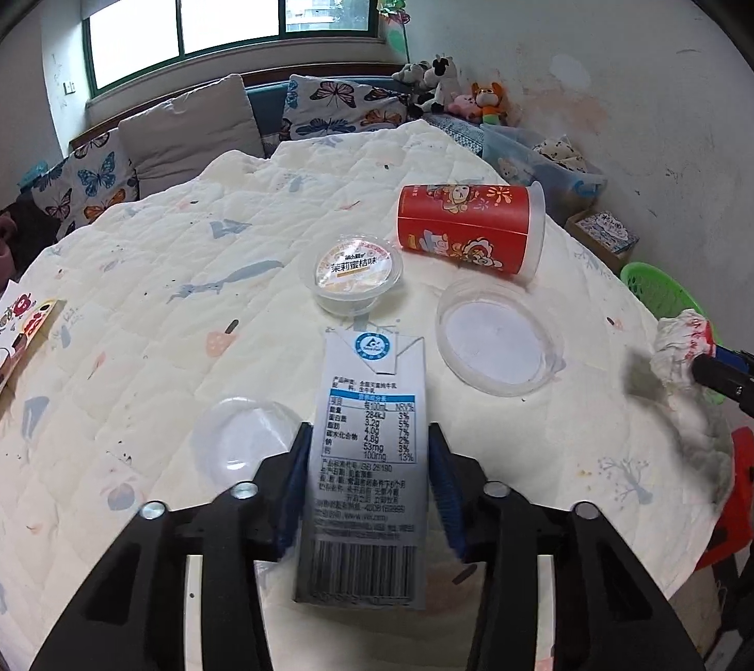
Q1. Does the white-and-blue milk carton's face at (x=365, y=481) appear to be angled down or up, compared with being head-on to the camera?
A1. Up

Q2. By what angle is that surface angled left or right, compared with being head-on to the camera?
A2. 3° right

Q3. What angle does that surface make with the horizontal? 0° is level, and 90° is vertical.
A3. 2°

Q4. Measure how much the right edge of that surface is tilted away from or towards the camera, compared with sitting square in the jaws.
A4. 3° away

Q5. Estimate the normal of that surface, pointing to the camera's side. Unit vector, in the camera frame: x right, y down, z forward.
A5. [0.09, -0.63, -0.77]

